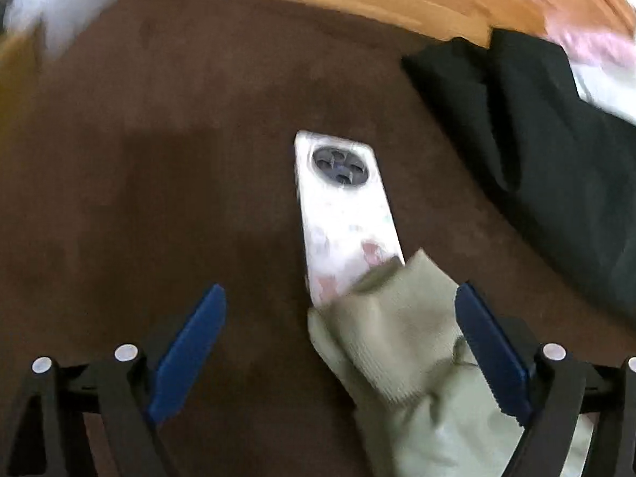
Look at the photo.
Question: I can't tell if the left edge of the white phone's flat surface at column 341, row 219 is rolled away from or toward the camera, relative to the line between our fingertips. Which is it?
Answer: Toward.

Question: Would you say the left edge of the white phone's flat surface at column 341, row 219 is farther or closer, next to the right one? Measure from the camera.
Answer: Closer.

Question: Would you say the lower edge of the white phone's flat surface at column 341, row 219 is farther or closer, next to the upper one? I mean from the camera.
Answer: Closer.

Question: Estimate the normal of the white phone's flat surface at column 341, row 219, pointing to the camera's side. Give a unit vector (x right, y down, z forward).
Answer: x=0.29, y=-0.52, z=-0.80

